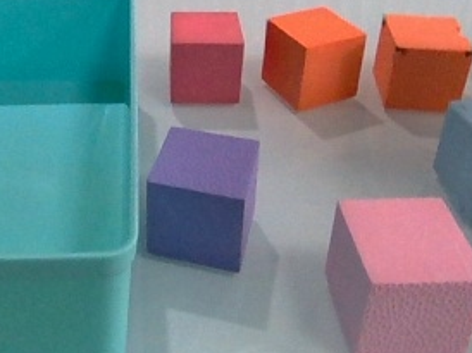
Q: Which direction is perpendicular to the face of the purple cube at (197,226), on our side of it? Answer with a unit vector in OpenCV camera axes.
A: x=-0.17, y=0.66, z=-0.74
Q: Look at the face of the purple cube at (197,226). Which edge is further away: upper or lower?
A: Lower.
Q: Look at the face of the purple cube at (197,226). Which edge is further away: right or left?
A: Left.
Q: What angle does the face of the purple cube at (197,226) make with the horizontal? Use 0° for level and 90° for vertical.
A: 86 degrees.
